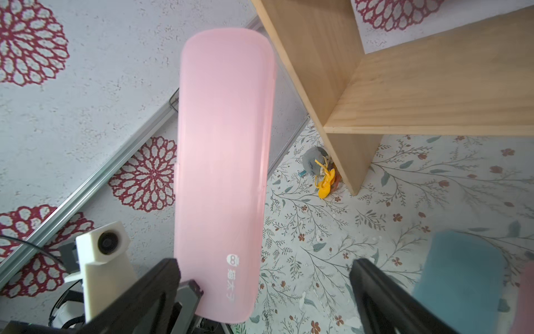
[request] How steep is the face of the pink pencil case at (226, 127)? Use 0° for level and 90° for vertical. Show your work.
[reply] Normal (right, down, forward): x=-0.17, y=0.11, z=-0.98
Up: x=-0.54, y=-0.62, z=-0.57
Result: 54°
